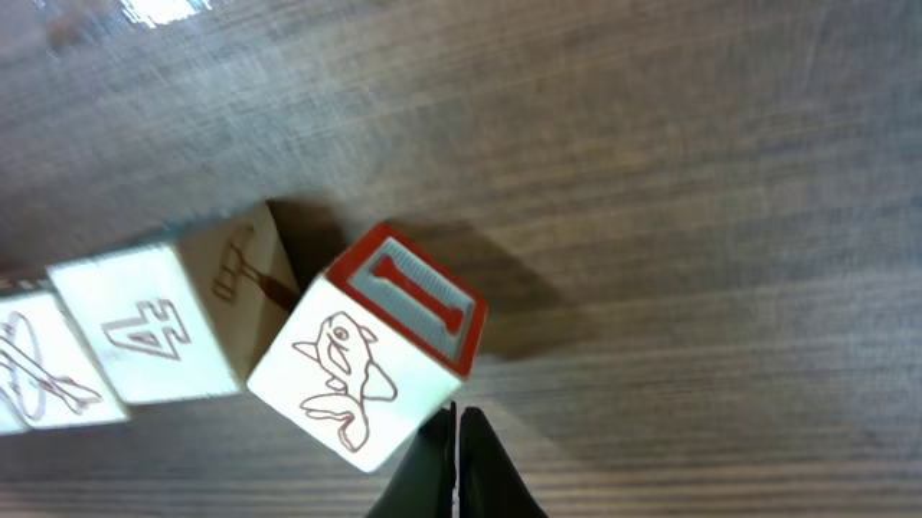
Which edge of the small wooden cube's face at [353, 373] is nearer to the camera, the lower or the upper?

The upper edge.

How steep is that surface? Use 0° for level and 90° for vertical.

2°.

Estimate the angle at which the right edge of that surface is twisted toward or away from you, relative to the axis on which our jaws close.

Toward me by 8°.

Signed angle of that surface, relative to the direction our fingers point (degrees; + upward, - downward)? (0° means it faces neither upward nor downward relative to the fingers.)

3

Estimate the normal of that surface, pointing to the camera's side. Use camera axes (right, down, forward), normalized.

[-0.15, 0.37, -0.92]

